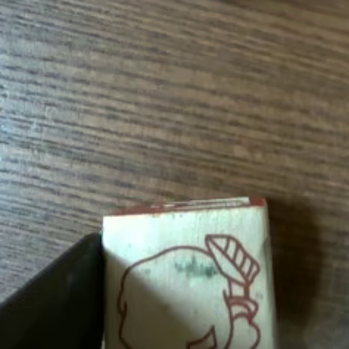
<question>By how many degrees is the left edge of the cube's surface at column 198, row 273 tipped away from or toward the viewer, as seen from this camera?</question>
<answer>Away from the viewer by 4 degrees.</answer>
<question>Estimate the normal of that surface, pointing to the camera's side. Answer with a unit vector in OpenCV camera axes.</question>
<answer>[-0.12, -0.01, -0.99]</answer>
